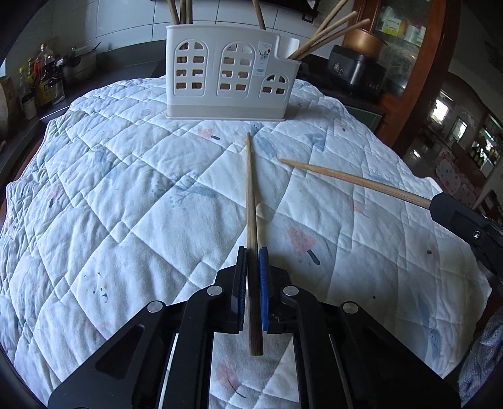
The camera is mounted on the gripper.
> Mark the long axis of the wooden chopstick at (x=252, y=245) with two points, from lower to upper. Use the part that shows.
(x=256, y=355) and (x=248, y=132)
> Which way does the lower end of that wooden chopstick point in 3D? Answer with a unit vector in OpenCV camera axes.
x=0.02, y=0.71, z=-0.70
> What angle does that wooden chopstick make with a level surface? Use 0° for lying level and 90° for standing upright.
5°
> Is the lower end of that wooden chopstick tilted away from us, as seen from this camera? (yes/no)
no
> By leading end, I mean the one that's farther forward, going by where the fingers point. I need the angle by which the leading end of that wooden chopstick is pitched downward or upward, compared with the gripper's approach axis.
30° upward
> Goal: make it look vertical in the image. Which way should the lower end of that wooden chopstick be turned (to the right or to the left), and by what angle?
turn it 2° to the left
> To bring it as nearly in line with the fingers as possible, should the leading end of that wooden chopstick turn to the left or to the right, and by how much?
turn it 2° to the right
